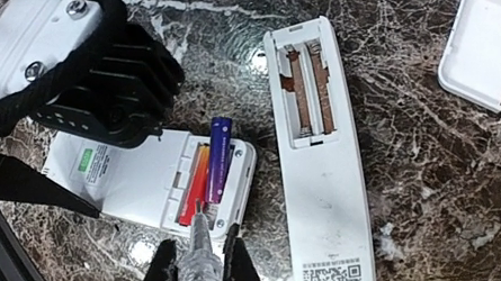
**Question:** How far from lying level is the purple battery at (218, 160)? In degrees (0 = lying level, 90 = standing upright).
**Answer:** 0°

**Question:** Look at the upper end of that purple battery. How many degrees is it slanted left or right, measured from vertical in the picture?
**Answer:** right by 5°

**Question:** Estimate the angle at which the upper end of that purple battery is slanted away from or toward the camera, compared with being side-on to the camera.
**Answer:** away by 2°

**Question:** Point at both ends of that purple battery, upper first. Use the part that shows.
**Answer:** (222, 117) and (214, 203)

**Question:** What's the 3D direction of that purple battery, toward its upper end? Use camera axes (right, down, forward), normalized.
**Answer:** (0.07, -0.99, 0.10)

